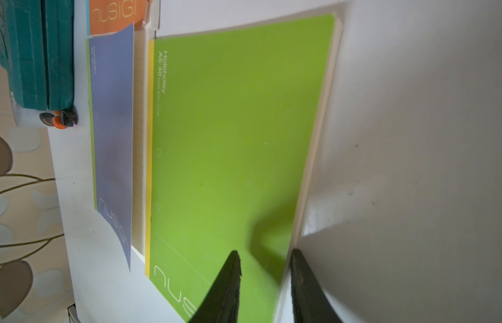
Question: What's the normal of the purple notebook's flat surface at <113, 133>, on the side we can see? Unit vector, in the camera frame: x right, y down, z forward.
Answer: x=-0.60, y=0.10, z=-0.80

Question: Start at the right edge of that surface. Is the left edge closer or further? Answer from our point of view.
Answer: Further

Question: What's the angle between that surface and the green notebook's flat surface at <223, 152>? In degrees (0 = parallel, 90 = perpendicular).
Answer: 3°

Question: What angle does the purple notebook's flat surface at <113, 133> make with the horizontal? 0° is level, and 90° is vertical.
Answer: 2°

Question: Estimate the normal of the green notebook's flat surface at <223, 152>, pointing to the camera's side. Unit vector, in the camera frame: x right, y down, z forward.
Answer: x=-0.56, y=0.12, z=-0.82

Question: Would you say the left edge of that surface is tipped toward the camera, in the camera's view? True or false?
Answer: False

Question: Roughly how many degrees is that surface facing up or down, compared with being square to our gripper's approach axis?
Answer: 19° up

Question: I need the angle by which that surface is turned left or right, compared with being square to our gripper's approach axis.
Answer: 33° left

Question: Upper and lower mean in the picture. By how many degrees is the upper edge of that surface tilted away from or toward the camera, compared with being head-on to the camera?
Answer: 7° toward

